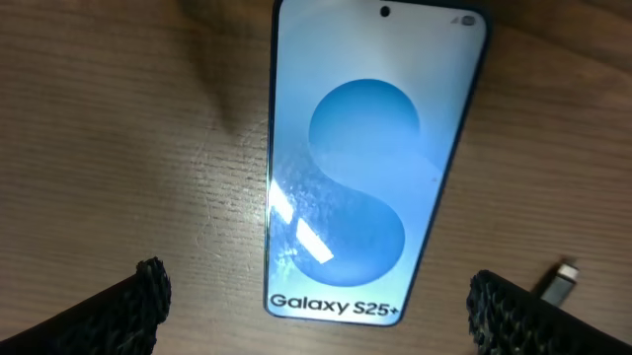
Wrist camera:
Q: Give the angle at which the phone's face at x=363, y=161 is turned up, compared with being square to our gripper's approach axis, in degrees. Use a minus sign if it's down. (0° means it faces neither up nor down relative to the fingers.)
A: -1
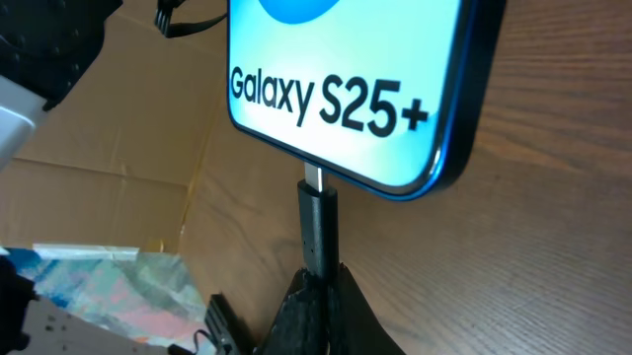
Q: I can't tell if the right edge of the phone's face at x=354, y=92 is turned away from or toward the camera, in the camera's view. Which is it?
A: toward
